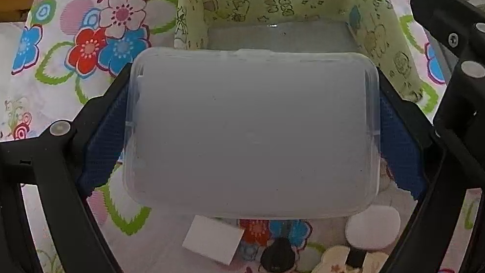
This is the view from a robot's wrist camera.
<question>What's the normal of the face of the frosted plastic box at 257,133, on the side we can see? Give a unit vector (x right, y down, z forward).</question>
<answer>(-0.06, 0.07, -1.00)</answer>
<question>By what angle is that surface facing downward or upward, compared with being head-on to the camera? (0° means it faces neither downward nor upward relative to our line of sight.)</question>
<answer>Downward by 3°</answer>
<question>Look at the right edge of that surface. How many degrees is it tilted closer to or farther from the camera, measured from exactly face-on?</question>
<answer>Closer to the camera by 1°</answer>
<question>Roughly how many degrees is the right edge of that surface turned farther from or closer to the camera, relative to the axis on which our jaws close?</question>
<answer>Closer to the camera by 3°</answer>
